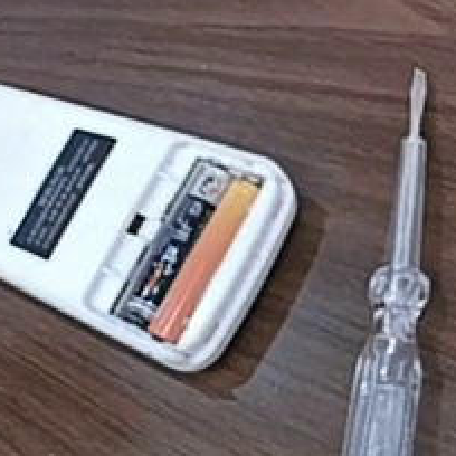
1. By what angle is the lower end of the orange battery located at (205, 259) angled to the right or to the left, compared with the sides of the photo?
To the left by 29°.
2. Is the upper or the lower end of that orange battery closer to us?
The lower end.
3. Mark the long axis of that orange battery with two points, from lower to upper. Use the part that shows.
(162, 340) and (249, 179)
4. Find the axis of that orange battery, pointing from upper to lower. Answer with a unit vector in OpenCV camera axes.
[-0.47, 0.85, -0.26]
